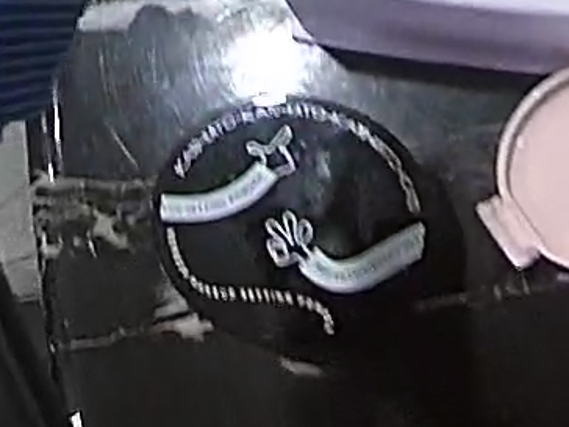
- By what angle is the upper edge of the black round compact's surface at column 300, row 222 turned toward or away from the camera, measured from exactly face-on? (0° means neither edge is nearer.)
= 1 deg away from the camera
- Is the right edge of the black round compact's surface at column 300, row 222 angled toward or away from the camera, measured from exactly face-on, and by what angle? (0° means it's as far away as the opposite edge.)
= 8 deg toward the camera
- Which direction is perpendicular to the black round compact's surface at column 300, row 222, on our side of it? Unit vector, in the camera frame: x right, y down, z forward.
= [-0.15, -0.04, -0.99]
